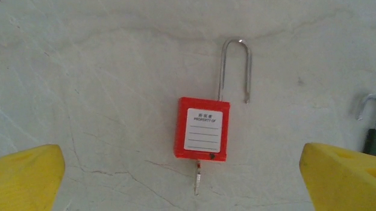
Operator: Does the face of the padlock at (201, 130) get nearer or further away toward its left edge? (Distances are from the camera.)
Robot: Nearer.
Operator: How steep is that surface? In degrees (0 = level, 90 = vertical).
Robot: 1°.
